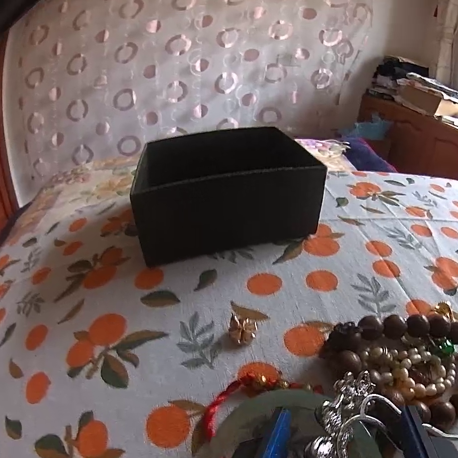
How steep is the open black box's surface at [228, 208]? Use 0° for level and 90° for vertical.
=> 89°
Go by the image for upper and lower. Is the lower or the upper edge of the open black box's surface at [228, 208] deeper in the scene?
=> lower
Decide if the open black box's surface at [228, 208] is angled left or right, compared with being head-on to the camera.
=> right
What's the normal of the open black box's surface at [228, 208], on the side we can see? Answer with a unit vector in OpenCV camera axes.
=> [0.18, 0.52, -0.83]
